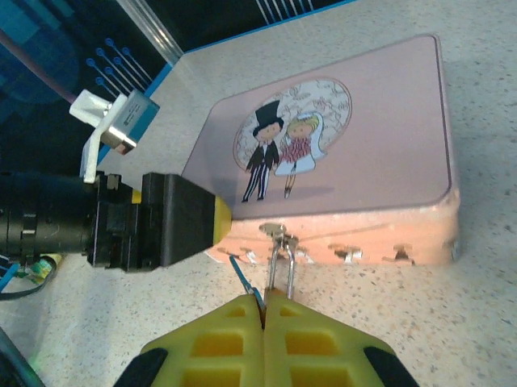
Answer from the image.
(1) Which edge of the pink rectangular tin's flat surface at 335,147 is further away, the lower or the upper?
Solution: upper
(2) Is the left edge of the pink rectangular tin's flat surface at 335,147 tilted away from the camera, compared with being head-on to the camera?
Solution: yep
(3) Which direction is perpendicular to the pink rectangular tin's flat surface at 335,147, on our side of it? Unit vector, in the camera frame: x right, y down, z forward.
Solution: x=-0.49, y=-0.55, z=-0.67
